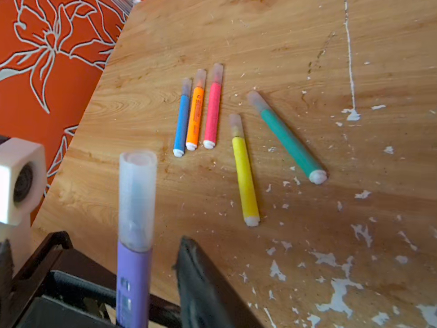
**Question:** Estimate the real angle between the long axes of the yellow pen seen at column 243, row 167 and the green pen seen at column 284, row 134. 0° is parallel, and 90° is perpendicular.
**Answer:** 19°.

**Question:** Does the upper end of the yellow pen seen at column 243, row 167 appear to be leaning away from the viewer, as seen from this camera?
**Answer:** Yes.

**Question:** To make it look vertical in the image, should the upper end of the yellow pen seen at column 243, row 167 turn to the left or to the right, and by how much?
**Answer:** Turn it right by 9°.

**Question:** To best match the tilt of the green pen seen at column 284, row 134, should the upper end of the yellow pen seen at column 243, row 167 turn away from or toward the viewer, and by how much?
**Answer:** Turn it away from the viewer by 6°.

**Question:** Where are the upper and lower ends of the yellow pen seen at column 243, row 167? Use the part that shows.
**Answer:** column 234, row 114 and column 252, row 226

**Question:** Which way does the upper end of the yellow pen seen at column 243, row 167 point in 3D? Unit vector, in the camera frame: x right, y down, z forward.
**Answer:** [-0.05, -0.86, 0.51]

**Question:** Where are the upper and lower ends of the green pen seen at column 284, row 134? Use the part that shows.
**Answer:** column 250, row 91 and column 323, row 182

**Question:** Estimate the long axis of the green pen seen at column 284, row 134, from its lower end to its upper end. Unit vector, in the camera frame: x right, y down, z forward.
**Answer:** [-0.33, -0.71, 0.62]

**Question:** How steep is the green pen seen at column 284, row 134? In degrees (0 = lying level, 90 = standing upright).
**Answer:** 0°.

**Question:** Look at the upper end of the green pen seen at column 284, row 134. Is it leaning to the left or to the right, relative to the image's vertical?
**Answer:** Left.

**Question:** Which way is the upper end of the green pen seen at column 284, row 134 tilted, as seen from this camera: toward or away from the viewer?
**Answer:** Away.

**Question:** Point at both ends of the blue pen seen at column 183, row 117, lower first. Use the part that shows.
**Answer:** column 178, row 156 and column 188, row 78

